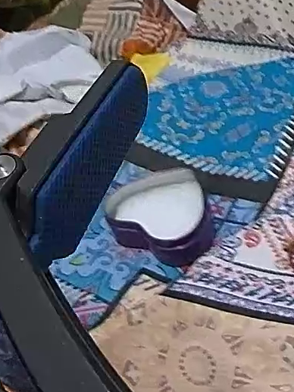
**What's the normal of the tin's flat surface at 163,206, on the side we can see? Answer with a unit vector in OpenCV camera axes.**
[-0.33, -0.64, -0.69]

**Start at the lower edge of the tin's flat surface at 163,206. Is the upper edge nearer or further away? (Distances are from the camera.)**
further away

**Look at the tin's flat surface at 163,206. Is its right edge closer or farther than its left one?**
closer

